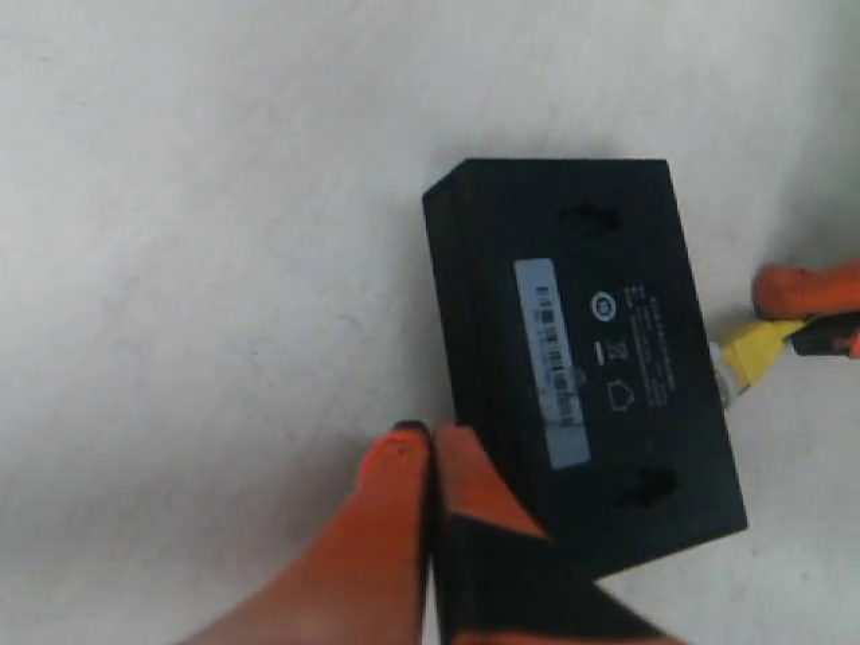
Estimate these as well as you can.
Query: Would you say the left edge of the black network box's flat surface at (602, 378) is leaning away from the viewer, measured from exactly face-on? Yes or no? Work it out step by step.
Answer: Normal (right, down, forward): (0.43, -0.15, -0.89)
Result: no
